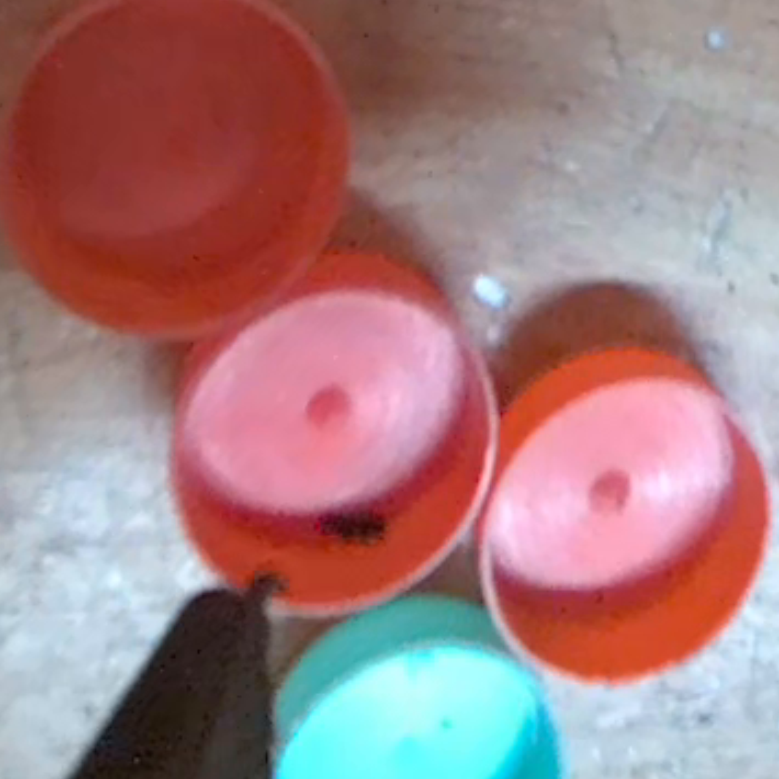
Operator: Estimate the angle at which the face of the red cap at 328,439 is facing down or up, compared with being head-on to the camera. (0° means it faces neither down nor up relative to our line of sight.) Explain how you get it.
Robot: Normal (right, down, forward): x=0.10, y=0.53, z=-0.84
Result: 34 degrees down.
